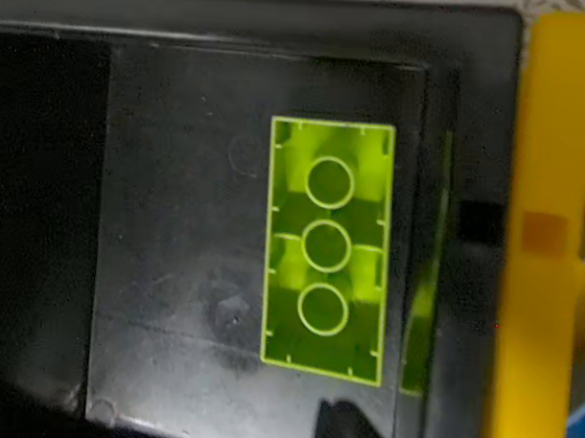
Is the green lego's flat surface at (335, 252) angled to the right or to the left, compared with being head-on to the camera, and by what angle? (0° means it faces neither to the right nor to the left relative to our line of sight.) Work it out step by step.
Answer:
Normal (right, down, forward): [-0.14, 0.20, -0.97]
Result: 5 degrees left
